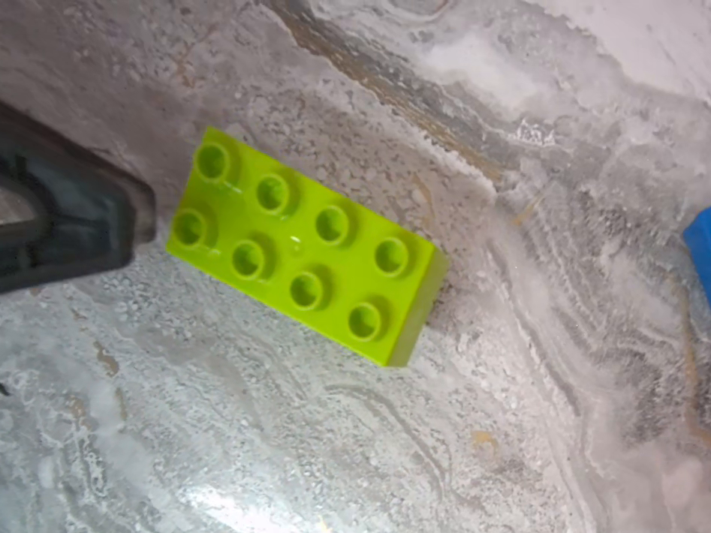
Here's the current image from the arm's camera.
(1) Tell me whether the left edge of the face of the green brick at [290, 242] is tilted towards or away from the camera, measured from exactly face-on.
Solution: Away.
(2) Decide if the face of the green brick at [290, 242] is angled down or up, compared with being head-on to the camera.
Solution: Up.
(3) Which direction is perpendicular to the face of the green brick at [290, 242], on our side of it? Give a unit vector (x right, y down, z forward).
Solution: (-0.36, -0.17, -0.92)
